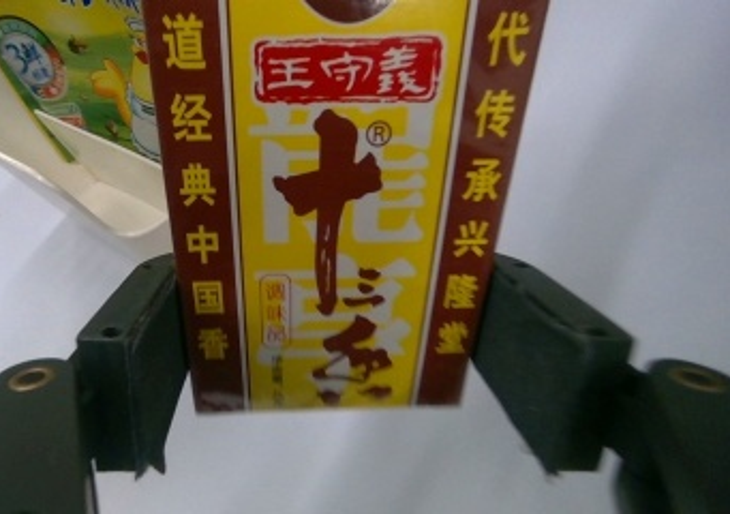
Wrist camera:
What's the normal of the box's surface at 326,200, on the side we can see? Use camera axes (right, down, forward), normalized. x=0.16, y=0.43, z=-0.89
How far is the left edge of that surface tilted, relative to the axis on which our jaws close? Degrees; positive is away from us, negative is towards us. 0
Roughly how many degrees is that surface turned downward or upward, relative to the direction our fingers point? down by 7 degrees
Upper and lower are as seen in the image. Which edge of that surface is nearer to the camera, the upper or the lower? upper
